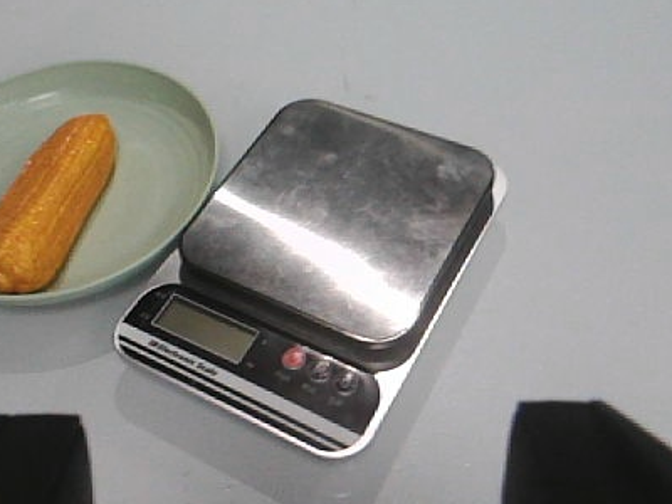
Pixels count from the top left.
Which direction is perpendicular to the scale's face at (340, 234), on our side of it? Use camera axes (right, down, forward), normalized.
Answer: (-0.05, -0.61, -0.79)
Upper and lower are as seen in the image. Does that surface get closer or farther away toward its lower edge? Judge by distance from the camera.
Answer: Closer.
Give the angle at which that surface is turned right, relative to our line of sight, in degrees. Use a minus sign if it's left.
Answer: -3
